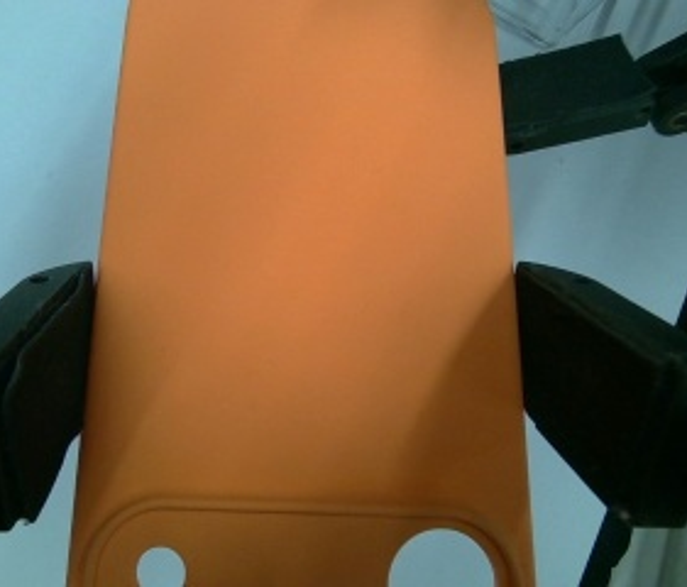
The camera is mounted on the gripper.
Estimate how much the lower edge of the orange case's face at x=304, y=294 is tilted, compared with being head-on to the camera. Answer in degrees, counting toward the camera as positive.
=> 10
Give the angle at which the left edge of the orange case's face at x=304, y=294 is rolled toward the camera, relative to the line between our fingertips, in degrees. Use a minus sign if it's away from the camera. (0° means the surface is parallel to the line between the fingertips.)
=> 0
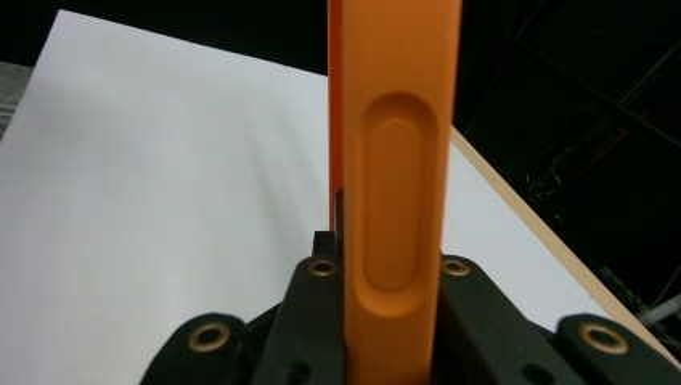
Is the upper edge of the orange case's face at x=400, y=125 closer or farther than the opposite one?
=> closer
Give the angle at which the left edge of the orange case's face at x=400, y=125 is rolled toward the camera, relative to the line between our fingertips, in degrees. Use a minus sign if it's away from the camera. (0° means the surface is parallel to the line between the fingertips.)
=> -2
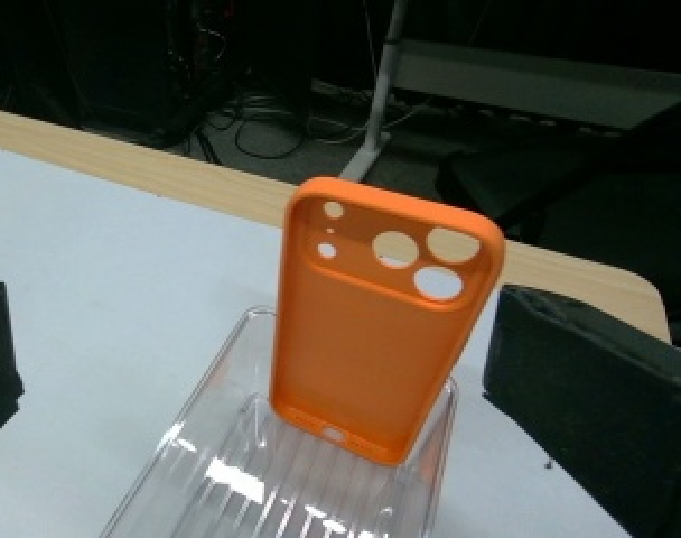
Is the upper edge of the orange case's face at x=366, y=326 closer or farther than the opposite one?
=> closer
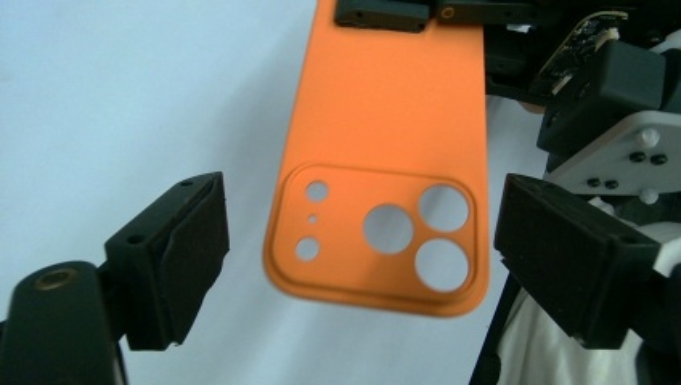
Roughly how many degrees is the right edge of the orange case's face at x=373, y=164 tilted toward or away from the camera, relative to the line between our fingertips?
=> 1 degree toward
